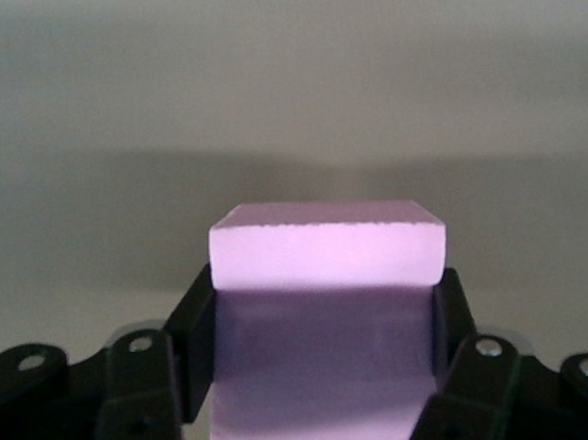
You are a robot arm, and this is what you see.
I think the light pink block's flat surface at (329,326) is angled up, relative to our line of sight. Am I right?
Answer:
Nope.
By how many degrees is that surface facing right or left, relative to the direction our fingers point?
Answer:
Right by 3 deg.
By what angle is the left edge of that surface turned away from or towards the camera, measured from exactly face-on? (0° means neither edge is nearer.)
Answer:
Away from the camera by 1 deg.
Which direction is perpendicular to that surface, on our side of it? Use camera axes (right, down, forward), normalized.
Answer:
(-0.08, 0.18, -0.98)
